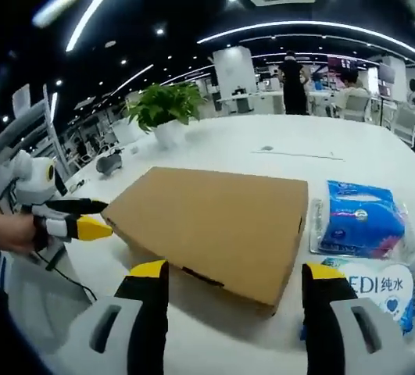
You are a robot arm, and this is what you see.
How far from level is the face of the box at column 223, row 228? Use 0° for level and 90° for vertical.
3 degrees
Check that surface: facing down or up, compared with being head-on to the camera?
up
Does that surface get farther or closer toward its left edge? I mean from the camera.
farther
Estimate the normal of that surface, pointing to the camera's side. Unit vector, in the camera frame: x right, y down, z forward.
[-0.29, -0.79, -0.54]
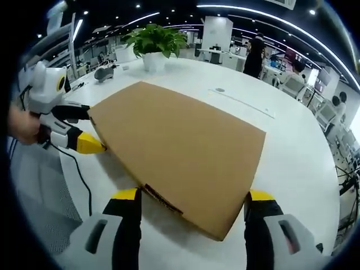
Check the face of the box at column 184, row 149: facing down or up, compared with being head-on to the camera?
up
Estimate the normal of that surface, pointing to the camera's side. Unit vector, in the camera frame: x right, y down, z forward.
[-0.02, -0.67, -0.74]
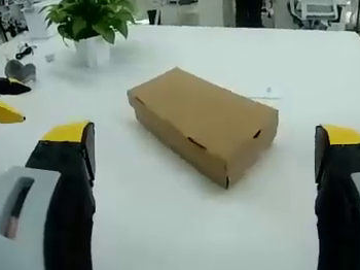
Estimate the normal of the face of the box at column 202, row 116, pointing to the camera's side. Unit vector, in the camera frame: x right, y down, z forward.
[-0.12, -0.71, -0.70]
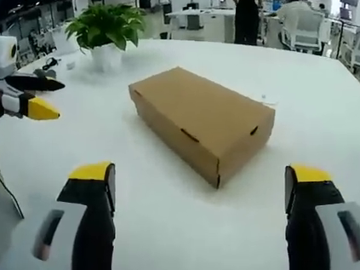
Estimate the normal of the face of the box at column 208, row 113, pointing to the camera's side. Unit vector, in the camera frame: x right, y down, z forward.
[-0.09, -0.73, -0.68]
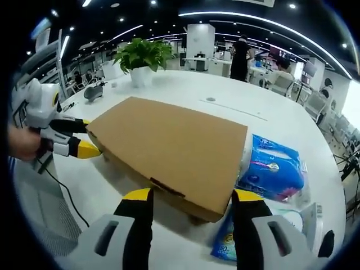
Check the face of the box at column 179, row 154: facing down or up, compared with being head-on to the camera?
up
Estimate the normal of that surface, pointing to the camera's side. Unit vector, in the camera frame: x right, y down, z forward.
[-0.04, -0.76, -0.65]
